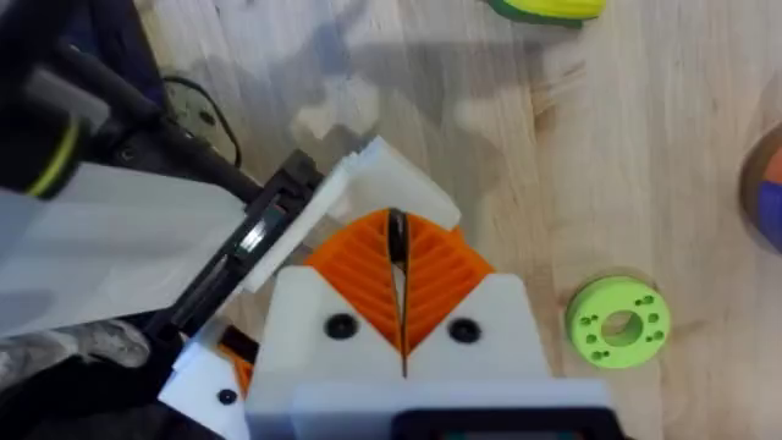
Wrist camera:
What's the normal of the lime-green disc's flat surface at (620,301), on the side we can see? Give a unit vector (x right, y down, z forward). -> [-0.02, 0.29, -0.96]
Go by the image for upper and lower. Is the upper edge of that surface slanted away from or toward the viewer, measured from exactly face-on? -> Toward.
